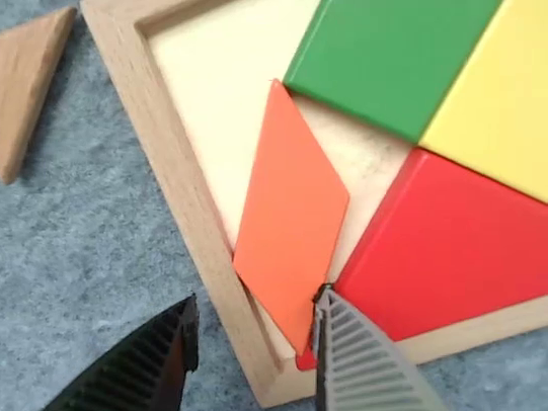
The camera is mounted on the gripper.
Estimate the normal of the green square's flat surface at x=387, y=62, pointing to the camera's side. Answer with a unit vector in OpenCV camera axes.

(0.04, 0.22, -0.97)

